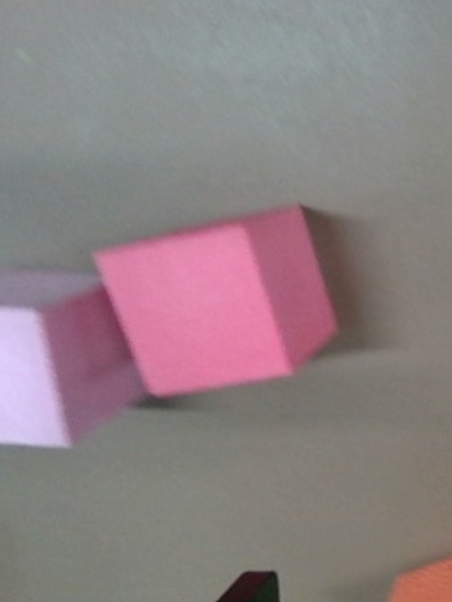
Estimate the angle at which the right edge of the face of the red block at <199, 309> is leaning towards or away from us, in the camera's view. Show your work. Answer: Normal (right, down, forward): [-0.42, 0.26, -0.87]
Result: 27° towards
